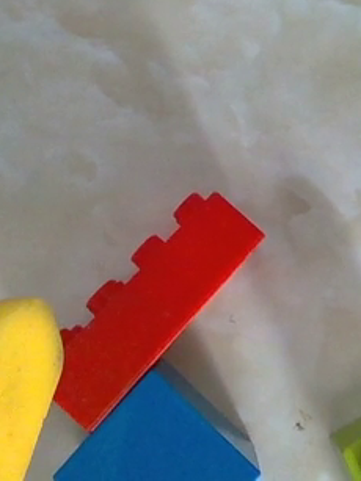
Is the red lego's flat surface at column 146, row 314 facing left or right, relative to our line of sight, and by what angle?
8° left
